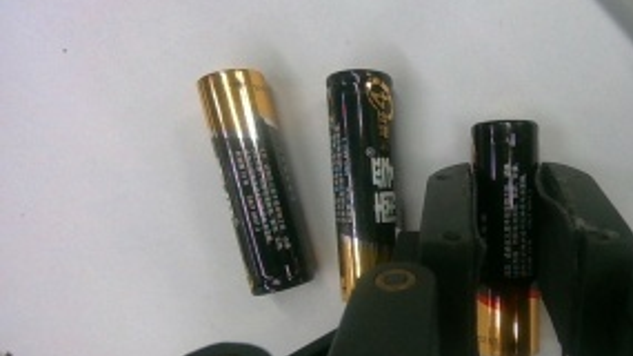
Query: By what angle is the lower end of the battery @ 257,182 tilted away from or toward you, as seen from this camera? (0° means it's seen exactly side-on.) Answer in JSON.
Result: {"direction": "toward", "degrees": 8}
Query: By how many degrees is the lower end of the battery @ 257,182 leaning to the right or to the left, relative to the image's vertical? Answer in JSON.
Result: {"direction": "right", "degrees": 13}
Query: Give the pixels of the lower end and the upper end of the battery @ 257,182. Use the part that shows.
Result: 283,289 and 231,69
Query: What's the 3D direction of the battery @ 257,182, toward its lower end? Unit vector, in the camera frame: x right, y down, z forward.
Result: x=0.21, y=0.97, z=-0.12
